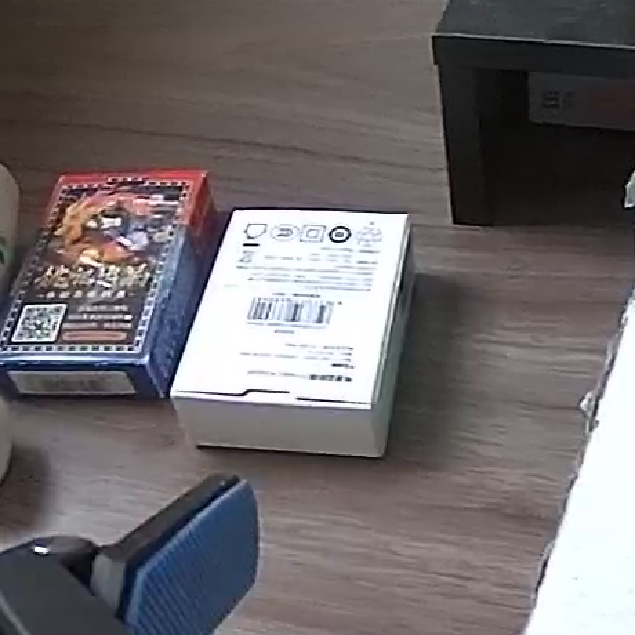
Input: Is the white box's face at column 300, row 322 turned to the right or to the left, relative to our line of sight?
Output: To the left.
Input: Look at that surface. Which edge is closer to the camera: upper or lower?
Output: The lower edge.
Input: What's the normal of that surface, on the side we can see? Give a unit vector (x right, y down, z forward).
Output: x=-0.16, y=-0.66, z=-0.73
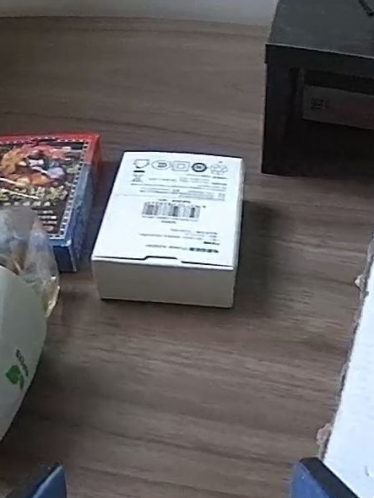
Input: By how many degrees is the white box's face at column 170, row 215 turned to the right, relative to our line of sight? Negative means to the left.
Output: -2
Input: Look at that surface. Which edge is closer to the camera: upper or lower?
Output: The lower edge.
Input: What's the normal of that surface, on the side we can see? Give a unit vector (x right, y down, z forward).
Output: x=-0.01, y=-0.72, z=-0.69
